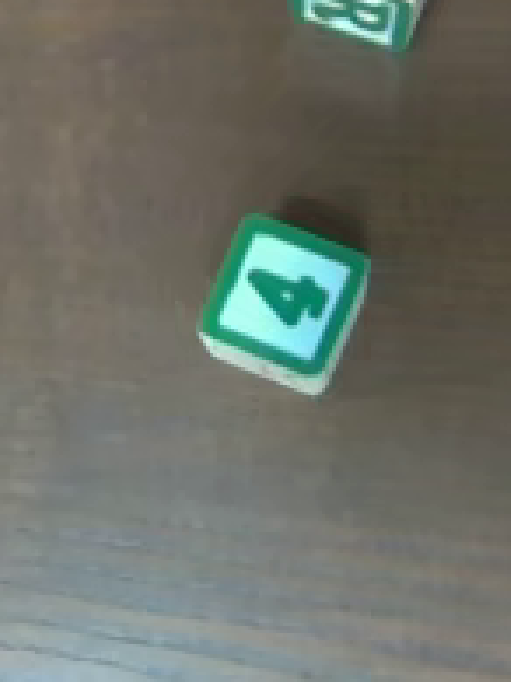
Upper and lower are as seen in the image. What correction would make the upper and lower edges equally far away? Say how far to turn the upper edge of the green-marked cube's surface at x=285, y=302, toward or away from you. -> turn it toward me by 11°
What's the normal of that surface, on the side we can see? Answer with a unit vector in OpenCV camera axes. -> x=-0.06, y=-0.16, z=-0.99
